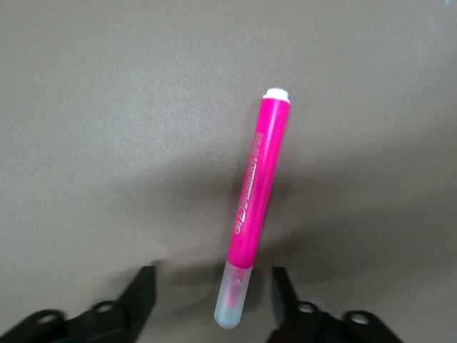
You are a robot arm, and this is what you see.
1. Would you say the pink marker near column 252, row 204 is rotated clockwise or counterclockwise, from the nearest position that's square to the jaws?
Clockwise.
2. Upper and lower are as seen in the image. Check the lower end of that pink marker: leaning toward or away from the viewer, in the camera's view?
Away from the viewer.
